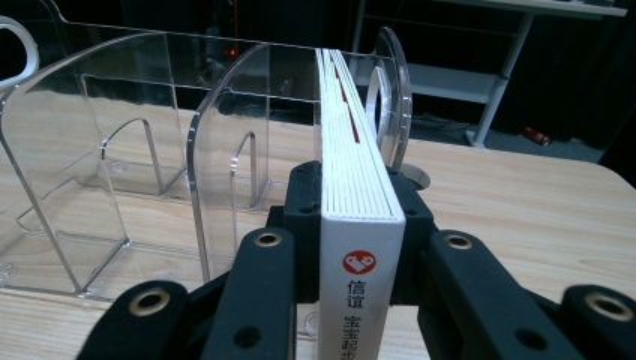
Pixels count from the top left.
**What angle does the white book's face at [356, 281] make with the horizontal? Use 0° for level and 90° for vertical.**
80 degrees.

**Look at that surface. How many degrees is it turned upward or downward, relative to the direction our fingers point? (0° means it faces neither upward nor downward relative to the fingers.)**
8 degrees down.

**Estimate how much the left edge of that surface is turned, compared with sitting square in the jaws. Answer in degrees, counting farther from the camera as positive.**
-2

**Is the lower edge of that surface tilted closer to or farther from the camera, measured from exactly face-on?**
Farther.

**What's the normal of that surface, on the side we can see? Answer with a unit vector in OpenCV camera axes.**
[0.04, 0.42, -0.91]

